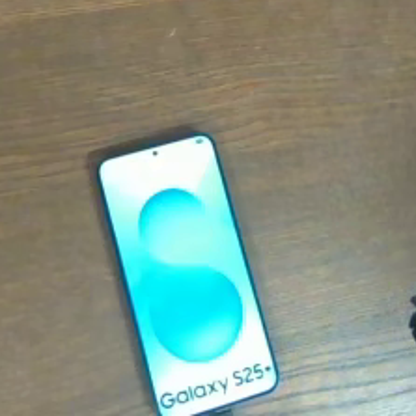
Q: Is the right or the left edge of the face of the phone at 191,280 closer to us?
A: Left.
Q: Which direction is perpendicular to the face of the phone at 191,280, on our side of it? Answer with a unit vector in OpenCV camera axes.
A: x=0.19, y=0.03, z=-0.98
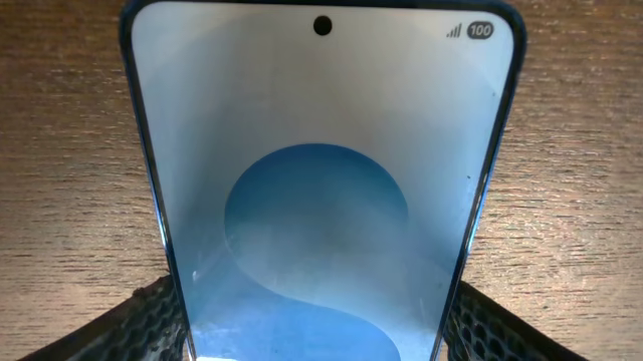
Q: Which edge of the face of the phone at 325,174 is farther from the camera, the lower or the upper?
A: Lower.
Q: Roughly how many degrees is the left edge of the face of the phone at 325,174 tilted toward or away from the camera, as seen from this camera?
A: 0°.
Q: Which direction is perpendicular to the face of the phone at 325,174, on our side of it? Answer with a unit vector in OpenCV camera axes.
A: x=-0.01, y=0.43, z=-0.90
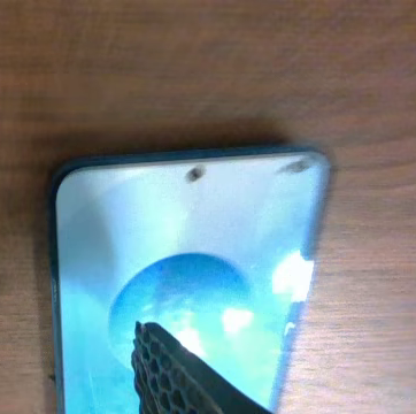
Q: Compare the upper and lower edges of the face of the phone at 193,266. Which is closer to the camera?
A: Upper.
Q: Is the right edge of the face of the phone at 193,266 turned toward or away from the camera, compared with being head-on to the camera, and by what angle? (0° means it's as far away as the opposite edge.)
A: 28° away.
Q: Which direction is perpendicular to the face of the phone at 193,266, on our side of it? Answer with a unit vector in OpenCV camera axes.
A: x=0.45, y=0.35, z=-0.82
